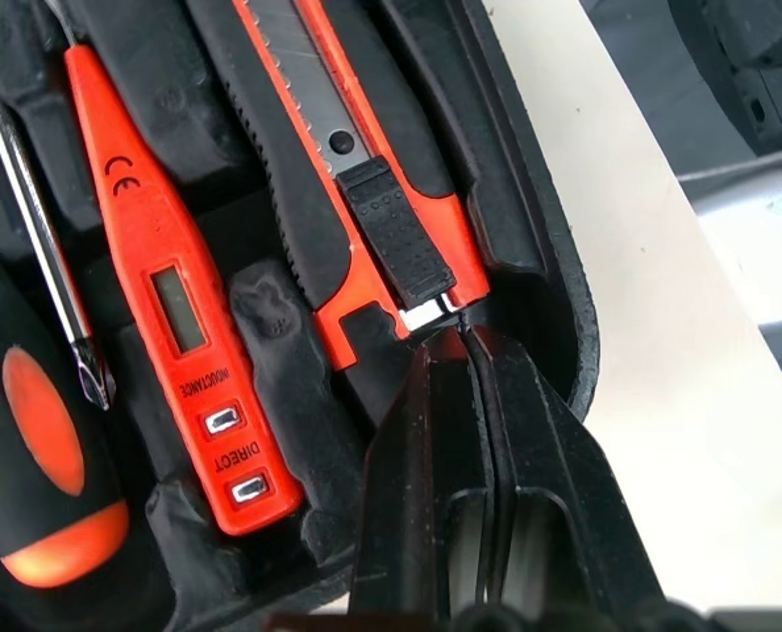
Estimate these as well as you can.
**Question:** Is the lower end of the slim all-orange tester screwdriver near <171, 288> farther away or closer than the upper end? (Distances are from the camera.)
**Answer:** closer

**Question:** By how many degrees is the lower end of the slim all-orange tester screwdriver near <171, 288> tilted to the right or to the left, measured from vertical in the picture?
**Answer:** 22° to the right

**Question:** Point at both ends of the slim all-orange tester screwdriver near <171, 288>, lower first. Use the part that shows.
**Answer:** <266, 524> and <57, 0>

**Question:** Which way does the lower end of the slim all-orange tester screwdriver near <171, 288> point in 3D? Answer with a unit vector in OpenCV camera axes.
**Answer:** [0.40, 0.91, -0.11]

